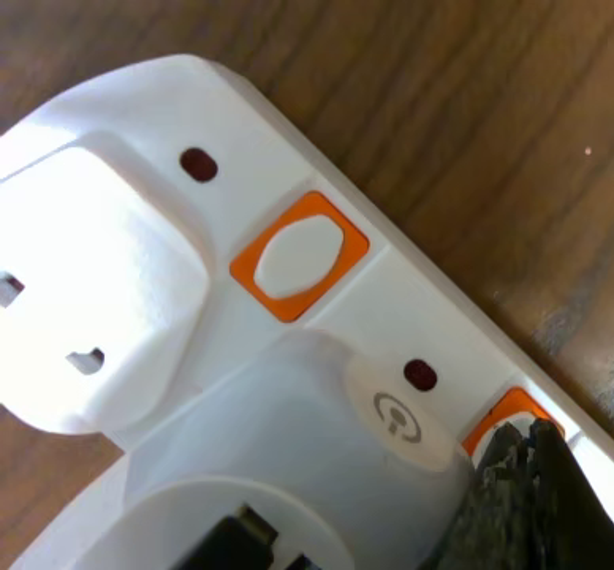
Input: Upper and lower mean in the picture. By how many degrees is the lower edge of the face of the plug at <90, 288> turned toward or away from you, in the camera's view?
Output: away by 9 degrees
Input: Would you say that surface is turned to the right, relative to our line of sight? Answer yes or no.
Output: no
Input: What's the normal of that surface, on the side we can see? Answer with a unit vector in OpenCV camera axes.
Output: (-0.37, 0.11, -0.92)
